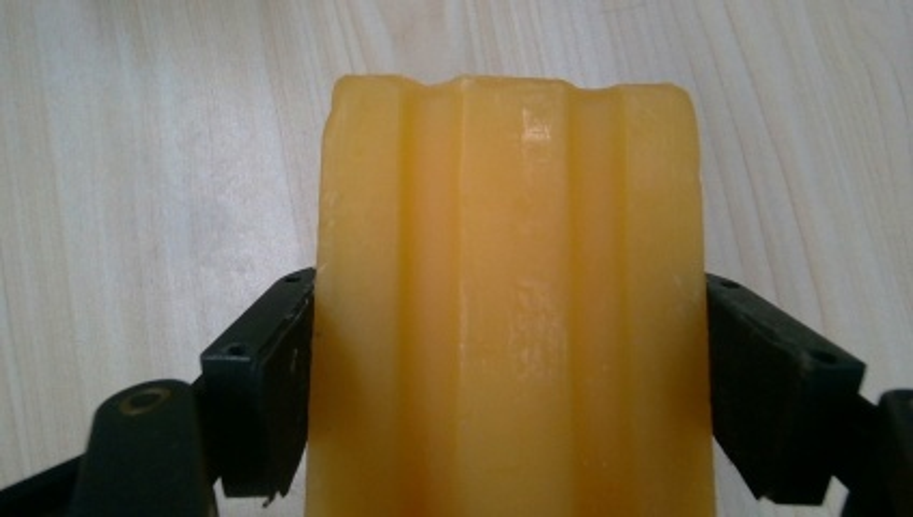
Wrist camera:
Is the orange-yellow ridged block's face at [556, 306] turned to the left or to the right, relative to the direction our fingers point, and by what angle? 4 degrees right
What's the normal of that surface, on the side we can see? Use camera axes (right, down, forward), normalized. [0.07, -0.10, -0.99]
